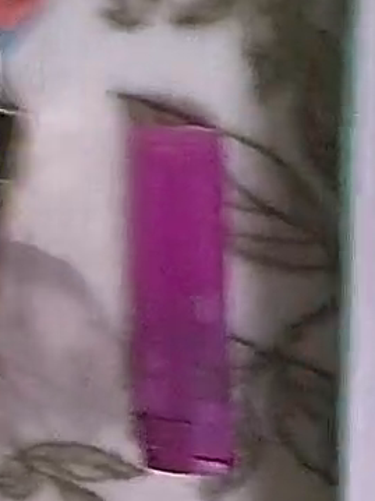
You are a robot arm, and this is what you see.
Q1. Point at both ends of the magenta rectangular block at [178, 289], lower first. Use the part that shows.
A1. [181, 477] and [179, 98]

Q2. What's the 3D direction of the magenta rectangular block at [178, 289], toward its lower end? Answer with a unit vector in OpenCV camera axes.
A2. x=-0.01, y=1.00, z=0.10

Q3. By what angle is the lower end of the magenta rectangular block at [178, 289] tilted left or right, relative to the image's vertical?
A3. 0 deg

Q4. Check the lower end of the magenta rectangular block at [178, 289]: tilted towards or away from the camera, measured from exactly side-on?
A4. away

